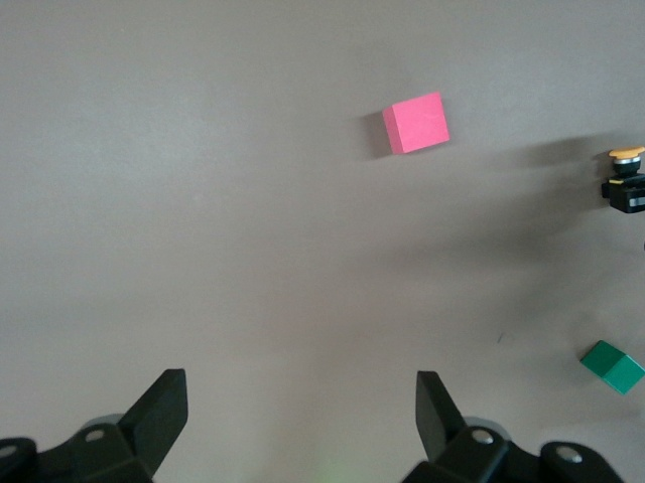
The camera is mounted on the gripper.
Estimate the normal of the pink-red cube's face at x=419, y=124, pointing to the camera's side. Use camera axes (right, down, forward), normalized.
[0.02, 0.20, -0.98]
